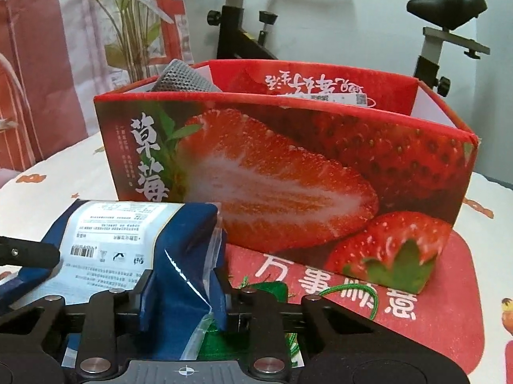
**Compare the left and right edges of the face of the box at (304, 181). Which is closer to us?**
The right edge

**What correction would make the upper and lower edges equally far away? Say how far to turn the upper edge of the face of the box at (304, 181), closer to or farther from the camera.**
Turn it 28 degrees farther from the camera

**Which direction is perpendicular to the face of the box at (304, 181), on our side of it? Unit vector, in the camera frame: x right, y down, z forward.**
x=-0.37, y=0.48, z=-0.79

